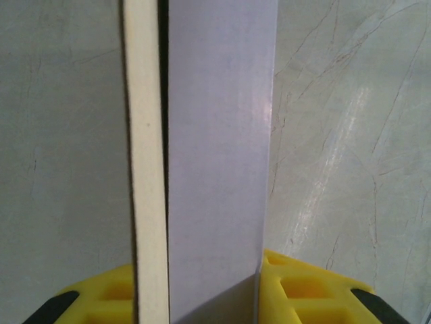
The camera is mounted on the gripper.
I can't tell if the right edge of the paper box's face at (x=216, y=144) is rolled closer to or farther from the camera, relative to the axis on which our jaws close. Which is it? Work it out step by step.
Normal (right, down, forward): [0.21, 0.12, -0.97]
Line between the fingertips: [1.00, -0.01, 0.02]
Result: farther

